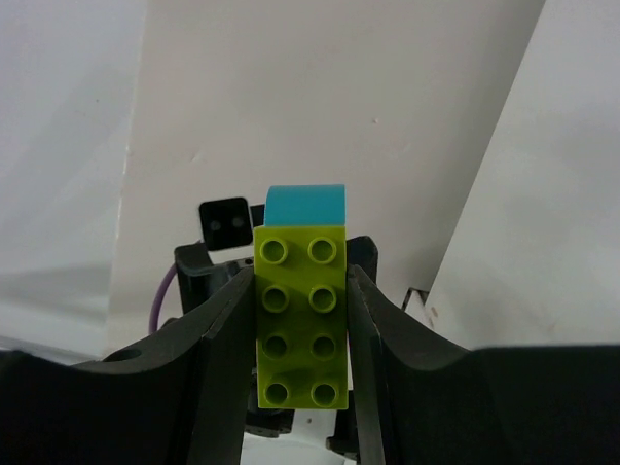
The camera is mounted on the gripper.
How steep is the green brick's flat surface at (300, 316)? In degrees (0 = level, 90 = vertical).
85 degrees
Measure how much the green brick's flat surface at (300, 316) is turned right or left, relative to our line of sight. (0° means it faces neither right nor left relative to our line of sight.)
left by 3 degrees
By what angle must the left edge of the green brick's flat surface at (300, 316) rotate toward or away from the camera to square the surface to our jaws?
0 degrees
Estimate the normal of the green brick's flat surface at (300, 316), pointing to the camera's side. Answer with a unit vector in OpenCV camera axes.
x=-0.03, y=0.03, z=-1.00
